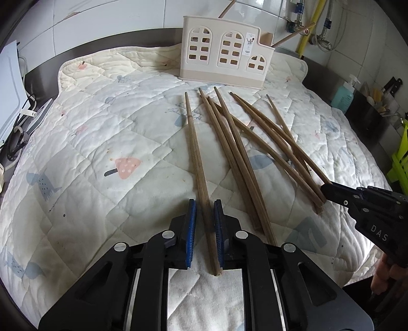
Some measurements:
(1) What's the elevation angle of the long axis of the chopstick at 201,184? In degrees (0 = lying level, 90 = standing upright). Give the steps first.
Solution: Ends: lower 218,275; upper 186,92
Axis, upper to lower (right, down, forward): (0.16, 0.79, -0.59)
Up: (0.11, -0.62, -0.78)
Result: 1 degree
